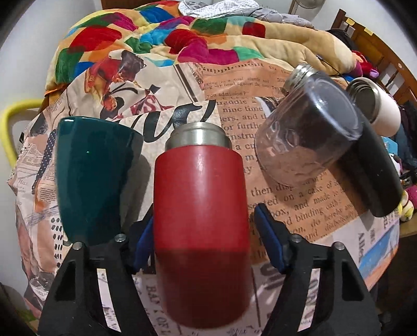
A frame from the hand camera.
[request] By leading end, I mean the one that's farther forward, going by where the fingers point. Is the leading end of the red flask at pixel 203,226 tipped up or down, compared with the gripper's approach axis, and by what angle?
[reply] Up by 54 degrees.
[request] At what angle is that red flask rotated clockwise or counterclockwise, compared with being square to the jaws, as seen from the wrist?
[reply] Counterclockwise by 5 degrees.
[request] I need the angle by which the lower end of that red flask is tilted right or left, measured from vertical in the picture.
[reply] Right by 4 degrees.
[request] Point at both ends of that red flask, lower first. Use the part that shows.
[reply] 213,328 and 197,120
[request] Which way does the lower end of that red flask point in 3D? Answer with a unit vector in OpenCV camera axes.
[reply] x=0.08, y=0.94, z=-0.34
